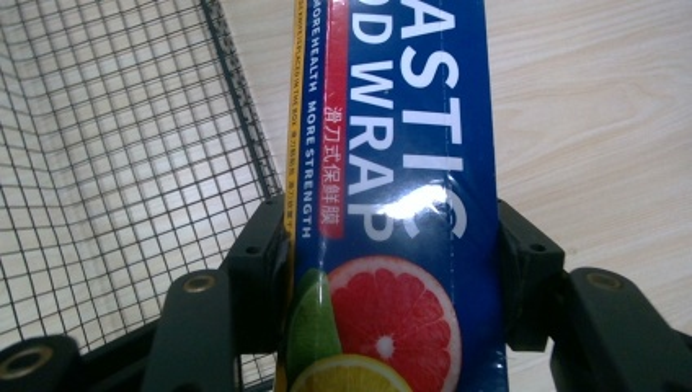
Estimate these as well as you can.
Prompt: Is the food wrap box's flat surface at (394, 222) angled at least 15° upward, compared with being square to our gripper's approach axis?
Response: Yes.

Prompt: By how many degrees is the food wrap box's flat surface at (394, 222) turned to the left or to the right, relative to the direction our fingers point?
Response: Right by 3°.

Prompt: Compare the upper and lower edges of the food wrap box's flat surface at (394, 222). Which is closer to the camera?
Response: Lower.

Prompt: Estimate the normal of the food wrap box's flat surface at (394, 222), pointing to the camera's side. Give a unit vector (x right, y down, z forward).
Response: x=0.04, y=-0.22, z=-0.97

